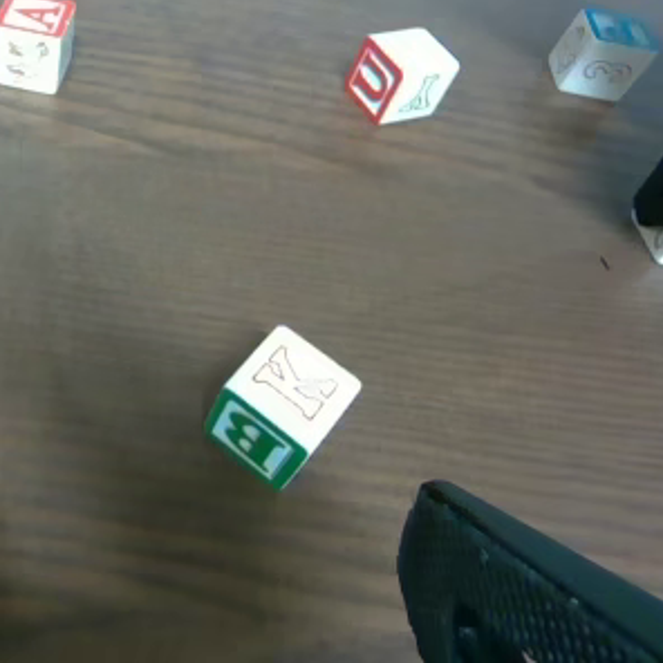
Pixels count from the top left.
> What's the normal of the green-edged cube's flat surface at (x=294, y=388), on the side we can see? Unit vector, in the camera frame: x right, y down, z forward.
[0.35, -0.53, -0.77]
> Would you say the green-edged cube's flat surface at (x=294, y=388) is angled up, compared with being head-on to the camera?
Yep
